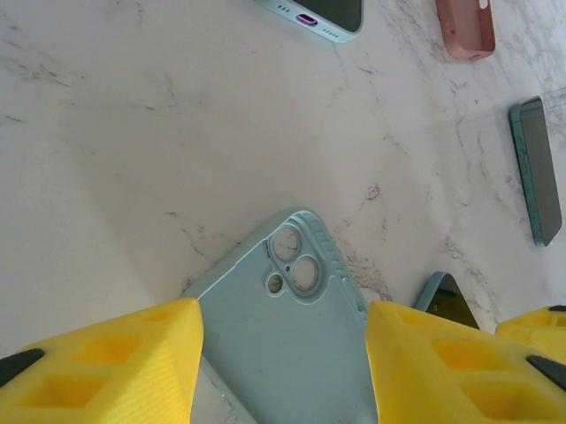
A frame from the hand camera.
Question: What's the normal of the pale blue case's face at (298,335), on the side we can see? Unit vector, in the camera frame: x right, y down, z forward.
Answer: [0.61, -0.05, -0.79]

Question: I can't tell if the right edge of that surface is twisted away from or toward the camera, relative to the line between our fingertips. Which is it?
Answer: Away

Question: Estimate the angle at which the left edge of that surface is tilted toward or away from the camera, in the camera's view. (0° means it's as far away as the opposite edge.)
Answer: Toward by 41 degrees

